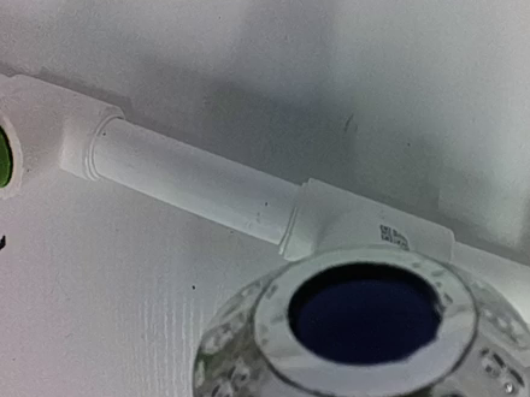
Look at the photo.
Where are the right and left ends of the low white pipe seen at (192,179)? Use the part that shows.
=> (290,216) and (95,141)
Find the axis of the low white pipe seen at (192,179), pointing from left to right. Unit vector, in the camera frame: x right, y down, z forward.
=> (0.94, 0.34, -0.09)
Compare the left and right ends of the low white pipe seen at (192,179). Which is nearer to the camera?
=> right
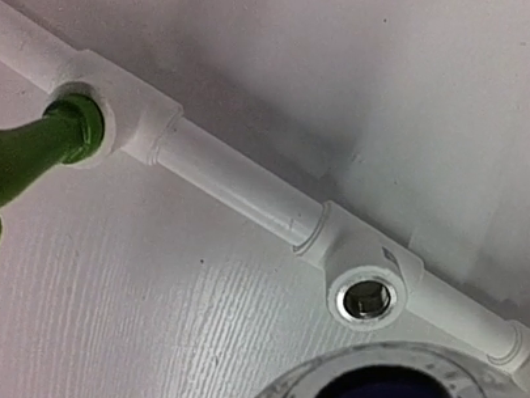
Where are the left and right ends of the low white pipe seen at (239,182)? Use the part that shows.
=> (164,135) and (314,228)
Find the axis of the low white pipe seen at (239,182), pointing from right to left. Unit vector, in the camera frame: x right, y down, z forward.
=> (-0.84, -0.52, -0.14)
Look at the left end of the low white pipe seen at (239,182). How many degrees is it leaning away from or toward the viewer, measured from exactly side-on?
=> toward by 4°
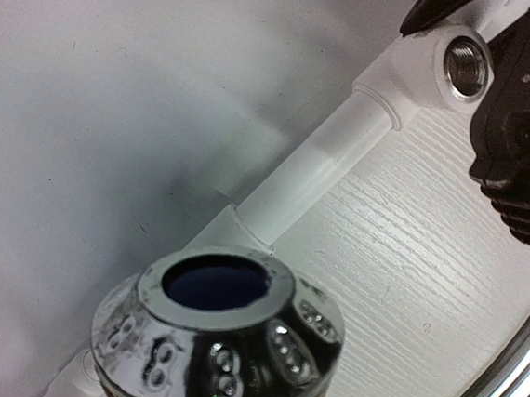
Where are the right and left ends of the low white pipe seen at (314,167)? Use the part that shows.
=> (378,103) and (250,230)
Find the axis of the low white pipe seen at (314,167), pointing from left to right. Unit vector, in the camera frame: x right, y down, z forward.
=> (0.70, -0.69, -0.16)
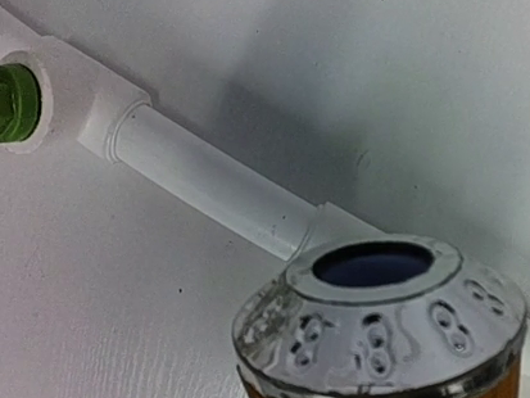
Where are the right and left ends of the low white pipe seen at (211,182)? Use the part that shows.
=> (302,240) and (123,121)
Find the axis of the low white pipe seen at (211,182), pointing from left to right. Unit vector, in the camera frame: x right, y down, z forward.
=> (0.85, 0.53, -0.08)
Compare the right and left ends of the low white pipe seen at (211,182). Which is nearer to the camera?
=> right
